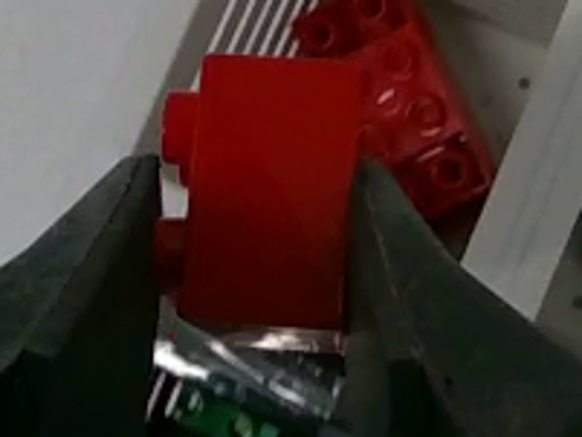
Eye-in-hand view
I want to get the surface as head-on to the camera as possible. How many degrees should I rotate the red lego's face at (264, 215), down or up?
turn it down by 1 degree
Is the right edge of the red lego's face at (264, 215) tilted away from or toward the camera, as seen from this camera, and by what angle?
0 degrees
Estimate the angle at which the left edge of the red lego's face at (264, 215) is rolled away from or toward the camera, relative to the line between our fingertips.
toward by 2 degrees
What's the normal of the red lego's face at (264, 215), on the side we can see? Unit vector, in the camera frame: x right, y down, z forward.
[0.03, -0.01, -1.00]
